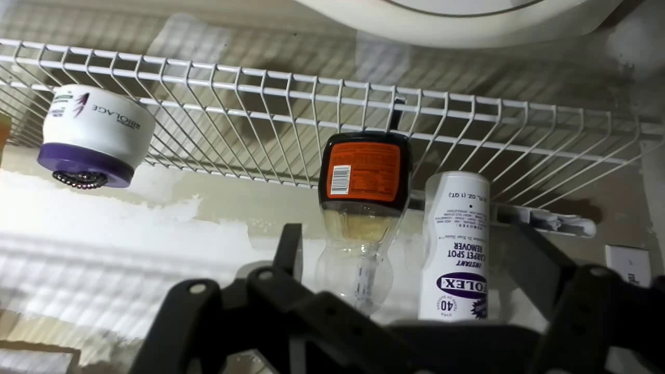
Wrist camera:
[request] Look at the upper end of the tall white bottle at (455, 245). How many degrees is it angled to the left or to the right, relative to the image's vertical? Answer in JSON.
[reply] {"direction": "right", "degrees": 2}
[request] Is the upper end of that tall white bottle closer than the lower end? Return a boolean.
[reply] false
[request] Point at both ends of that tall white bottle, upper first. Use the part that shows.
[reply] (457, 171) and (452, 324)
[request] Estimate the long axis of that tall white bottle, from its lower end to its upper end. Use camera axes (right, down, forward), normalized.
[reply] x=0.13, y=-0.95, z=0.30
